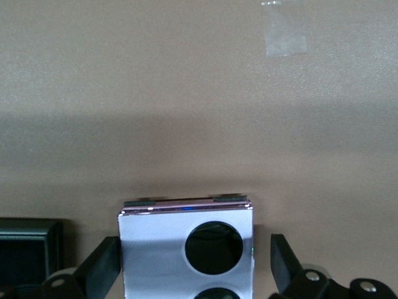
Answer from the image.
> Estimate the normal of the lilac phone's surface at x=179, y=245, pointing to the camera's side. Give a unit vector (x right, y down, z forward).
(-0.02, 0.15, -0.99)
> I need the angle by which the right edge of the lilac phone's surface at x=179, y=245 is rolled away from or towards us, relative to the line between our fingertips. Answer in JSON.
{"direction": "away", "degrees": 2}
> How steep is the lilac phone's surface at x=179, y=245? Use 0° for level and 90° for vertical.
2 degrees.
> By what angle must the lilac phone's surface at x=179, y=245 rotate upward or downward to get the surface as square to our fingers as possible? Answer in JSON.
{"turn": "up", "degrees": 2}
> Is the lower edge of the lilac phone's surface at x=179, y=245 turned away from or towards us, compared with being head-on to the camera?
Away.
